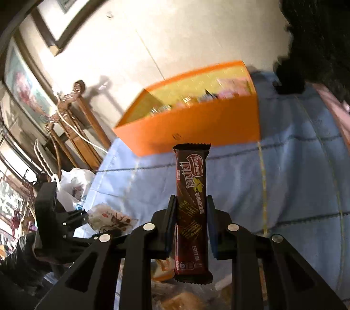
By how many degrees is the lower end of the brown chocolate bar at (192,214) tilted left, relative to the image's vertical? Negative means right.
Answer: 1
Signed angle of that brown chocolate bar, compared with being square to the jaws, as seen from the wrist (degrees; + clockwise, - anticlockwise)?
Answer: 1
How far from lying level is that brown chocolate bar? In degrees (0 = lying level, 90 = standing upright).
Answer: 14 degrees
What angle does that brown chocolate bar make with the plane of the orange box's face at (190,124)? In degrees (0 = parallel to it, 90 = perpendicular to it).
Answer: 76 degrees
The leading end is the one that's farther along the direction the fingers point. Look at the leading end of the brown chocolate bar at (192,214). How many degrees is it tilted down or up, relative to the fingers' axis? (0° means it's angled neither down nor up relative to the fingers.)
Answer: 54 degrees up
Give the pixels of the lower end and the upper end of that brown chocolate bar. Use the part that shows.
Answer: (190,284) and (192,143)
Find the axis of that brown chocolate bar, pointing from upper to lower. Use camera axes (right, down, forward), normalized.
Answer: (-0.06, 0.92, -0.40)
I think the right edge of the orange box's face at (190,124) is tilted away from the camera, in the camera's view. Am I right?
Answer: No
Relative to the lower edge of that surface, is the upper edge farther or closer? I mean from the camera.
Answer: Closer
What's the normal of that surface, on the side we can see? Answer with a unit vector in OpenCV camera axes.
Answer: (-0.22, 0.81, -0.54)
